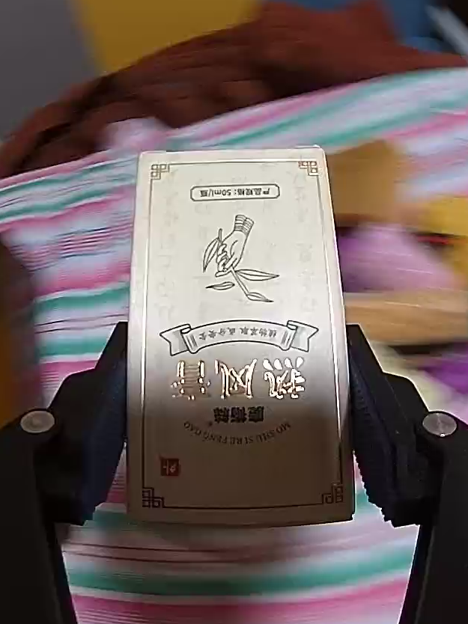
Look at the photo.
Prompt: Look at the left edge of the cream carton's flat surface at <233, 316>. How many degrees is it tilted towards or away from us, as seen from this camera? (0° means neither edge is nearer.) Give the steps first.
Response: Normal (right, down, forward): [-0.06, -0.19, -0.98]
Result: 4° away from us

